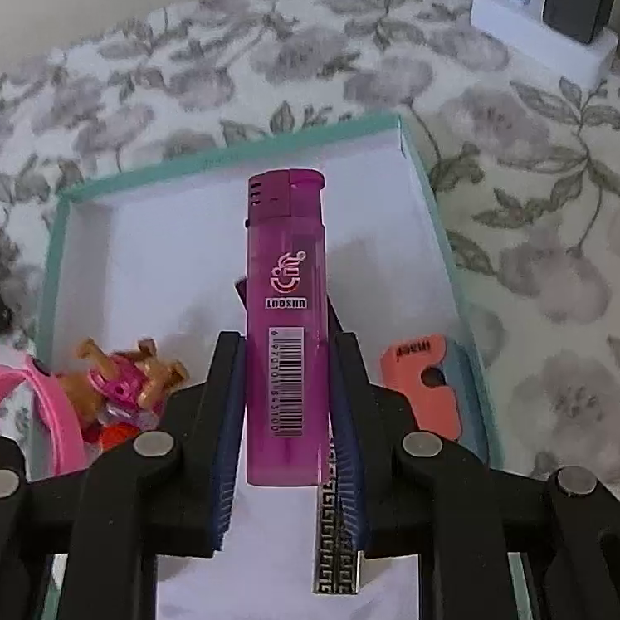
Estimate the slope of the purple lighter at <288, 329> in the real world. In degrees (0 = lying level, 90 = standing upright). 9°
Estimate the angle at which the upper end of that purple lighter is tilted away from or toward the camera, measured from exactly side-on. away by 12°
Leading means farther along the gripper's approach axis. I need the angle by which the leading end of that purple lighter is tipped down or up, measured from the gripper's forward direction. up by 51°
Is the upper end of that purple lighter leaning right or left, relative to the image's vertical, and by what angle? left by 1°
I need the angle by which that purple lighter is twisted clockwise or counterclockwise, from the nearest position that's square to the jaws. counterclockwise by 1°
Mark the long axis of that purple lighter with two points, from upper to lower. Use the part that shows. <286, 168> and <290, 488>
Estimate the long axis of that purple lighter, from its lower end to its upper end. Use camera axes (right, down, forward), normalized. (-0.03, -0.97, 0.23)
